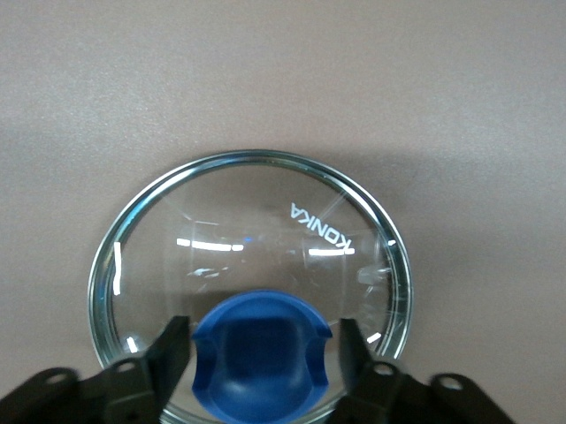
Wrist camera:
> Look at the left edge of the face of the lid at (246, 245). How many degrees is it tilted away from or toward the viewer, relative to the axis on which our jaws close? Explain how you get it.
Normal (right, down, forward): [0.11, 0.18, -0.98]
Line between the fingertips: [1.00, -0.02, -0.01]
Result: 7° toward
